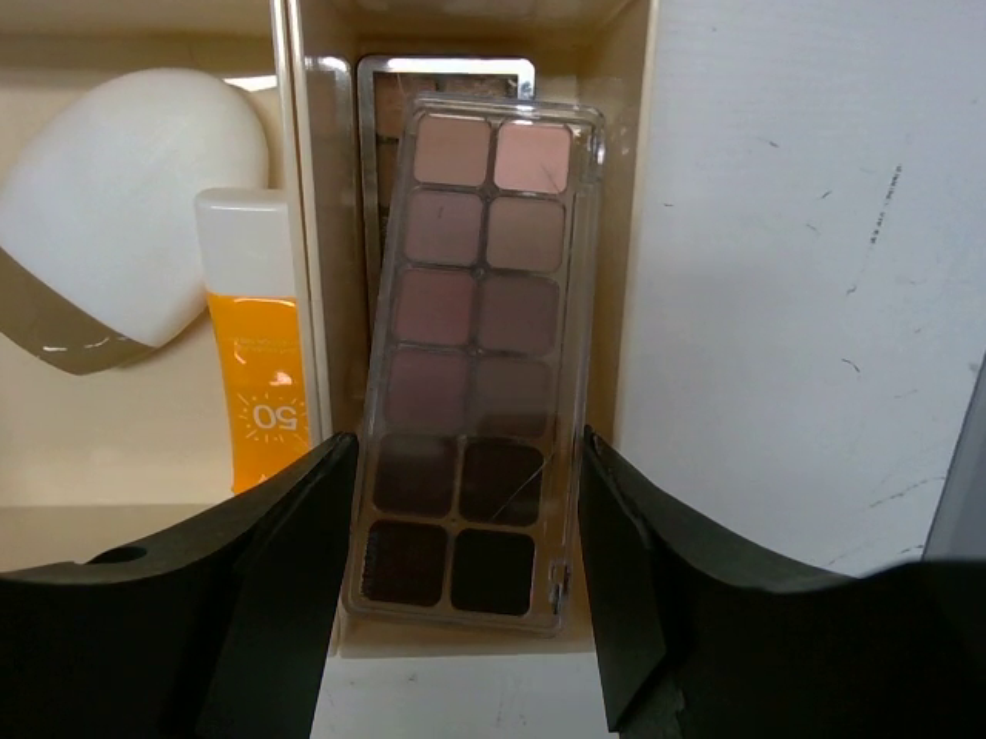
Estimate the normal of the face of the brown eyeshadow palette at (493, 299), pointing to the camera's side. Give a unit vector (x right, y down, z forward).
x=-0.04, y=-0.06, z=-1.00
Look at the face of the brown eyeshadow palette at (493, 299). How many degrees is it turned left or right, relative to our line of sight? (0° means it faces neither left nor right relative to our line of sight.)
2° left
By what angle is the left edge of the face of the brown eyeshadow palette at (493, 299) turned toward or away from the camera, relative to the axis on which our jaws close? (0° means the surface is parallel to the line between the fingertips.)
2° away
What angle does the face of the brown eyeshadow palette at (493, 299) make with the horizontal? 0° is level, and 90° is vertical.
23°
